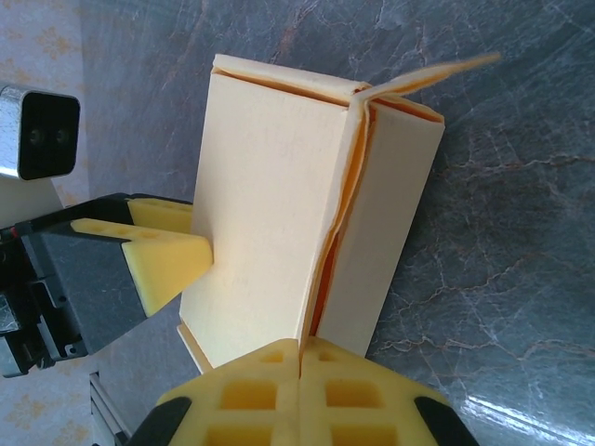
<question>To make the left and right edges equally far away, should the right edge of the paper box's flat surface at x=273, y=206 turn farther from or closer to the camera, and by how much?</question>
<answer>turn it farther from the camera by 56 degrees</answer>
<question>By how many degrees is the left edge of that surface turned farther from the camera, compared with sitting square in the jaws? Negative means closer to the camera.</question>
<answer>51</answer>
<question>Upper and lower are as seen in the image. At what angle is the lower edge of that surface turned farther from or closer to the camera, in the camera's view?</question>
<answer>farther from the camera by 5 degrees</answer>
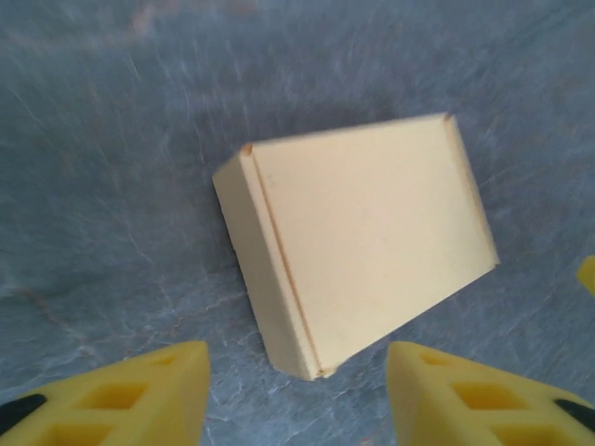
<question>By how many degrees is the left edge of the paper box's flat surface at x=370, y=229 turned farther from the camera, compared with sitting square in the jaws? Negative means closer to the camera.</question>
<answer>-32</answer>
